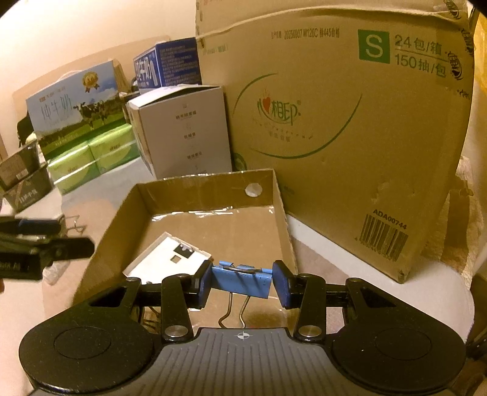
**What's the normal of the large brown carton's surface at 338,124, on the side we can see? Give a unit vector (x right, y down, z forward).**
[-0.78, 0.42, -0.47]

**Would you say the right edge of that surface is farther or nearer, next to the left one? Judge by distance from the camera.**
nearer

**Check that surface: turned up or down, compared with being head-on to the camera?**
down

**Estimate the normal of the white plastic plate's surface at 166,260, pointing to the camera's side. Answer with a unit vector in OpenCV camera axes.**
[-0.08, -0.80, -0.59]

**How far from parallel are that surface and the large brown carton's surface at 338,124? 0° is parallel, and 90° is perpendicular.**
90 degrees

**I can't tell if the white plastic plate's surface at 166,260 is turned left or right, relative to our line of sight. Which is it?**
left

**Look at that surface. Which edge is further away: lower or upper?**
the upper edge

